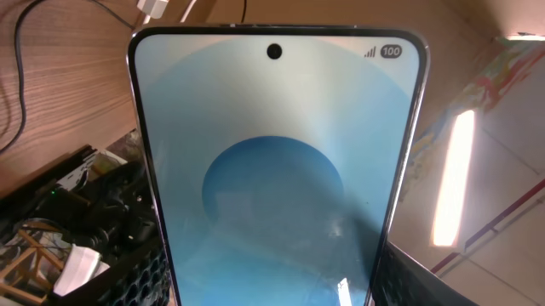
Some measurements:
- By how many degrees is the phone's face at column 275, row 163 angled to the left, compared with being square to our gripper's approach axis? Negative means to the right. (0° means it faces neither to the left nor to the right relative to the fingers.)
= 1
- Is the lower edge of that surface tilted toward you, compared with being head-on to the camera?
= No
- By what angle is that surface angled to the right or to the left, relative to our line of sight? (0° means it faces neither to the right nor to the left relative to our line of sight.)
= Left by 1°
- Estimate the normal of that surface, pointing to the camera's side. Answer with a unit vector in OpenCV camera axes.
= x=-0.02, y=0.41, z=-0.91
